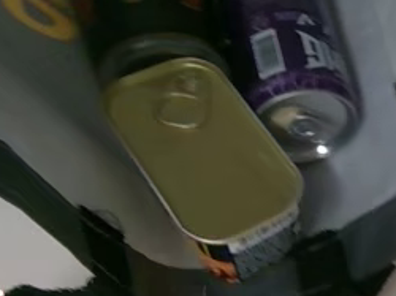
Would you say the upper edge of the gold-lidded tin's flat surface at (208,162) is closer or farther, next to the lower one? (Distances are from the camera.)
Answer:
Farther.
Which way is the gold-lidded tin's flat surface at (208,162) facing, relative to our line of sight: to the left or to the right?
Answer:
Left.
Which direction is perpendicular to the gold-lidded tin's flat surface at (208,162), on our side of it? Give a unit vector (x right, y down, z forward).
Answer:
x=-0.19, y=-0.58, z=-0.79
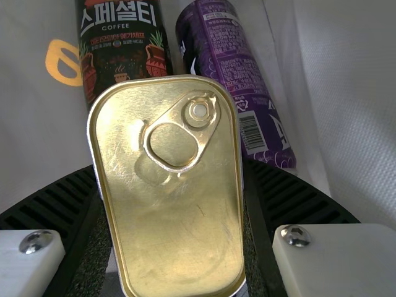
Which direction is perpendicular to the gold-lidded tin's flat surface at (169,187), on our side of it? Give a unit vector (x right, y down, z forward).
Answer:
x=0.09, y=0.16, z=-0.98
